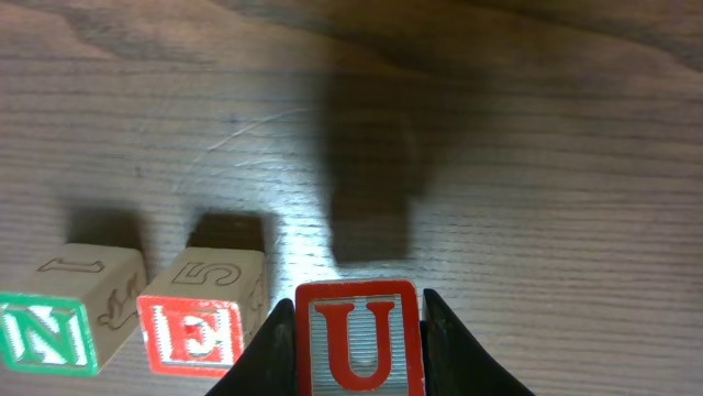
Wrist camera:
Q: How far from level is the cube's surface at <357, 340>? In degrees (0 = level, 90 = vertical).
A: 34°.
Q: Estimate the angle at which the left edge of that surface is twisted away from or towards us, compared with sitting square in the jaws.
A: 1° away from us.
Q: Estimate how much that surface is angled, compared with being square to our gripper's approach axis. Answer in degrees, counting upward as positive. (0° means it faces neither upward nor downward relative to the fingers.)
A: 40
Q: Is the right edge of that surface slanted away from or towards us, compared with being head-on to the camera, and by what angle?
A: 0°.
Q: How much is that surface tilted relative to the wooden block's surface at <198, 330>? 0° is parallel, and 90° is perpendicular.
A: 33°.
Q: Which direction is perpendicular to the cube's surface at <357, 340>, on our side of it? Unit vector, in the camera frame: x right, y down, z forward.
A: x=-0.01, y=-0.26, z=-0.97
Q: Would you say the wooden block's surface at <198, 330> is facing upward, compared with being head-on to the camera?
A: No.
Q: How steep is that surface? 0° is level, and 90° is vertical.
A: 1°.
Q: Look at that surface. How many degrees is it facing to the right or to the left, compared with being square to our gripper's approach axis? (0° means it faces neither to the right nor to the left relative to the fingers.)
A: 1° to the left.
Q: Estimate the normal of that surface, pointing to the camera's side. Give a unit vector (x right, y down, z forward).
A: x=-0.01, y=0.31, z=-0.95
